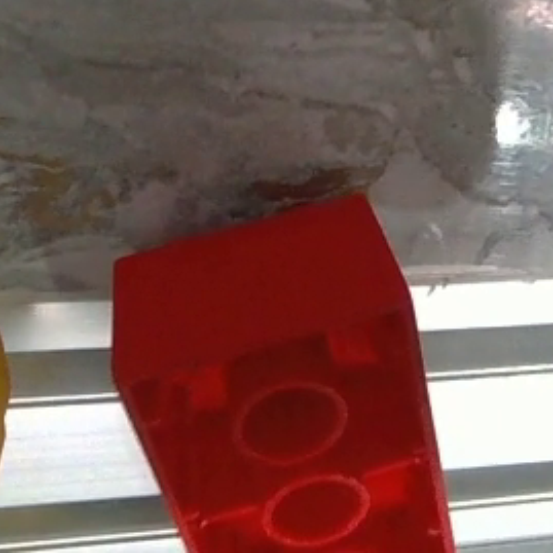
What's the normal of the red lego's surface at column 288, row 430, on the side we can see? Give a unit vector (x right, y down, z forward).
(0.17, 0.61, -0.77)

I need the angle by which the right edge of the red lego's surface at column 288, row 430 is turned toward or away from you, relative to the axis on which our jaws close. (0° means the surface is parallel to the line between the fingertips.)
11 degrees away

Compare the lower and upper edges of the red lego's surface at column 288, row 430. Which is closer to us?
upper

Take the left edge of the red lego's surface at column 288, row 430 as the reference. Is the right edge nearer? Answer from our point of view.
no

